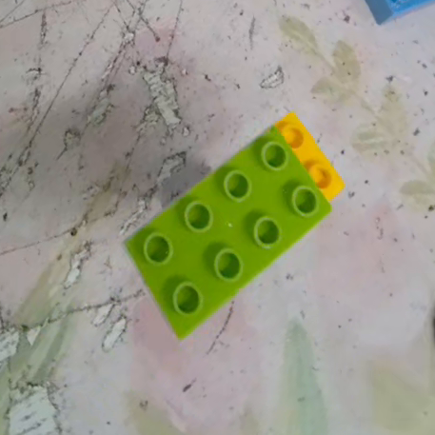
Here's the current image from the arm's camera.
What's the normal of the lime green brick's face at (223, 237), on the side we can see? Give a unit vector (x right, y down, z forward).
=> x=0.15, y=-0.06, z=-0.99
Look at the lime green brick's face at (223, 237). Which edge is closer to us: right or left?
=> The left edge.
